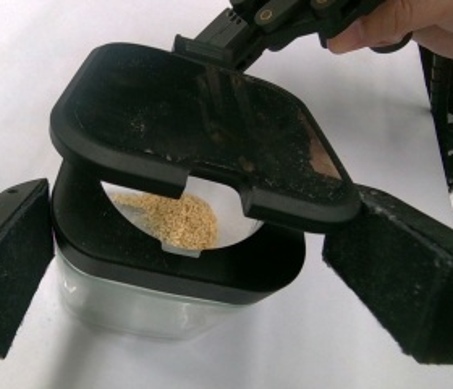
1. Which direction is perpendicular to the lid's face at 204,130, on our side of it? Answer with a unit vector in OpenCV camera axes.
x=0.36, y=-0.64, z=-0.67
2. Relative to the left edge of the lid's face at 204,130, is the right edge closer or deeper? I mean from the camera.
deeper
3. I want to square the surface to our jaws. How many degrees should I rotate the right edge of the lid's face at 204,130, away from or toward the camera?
turn it 12 deg toward the camera
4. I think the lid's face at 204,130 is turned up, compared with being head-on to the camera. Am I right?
yes
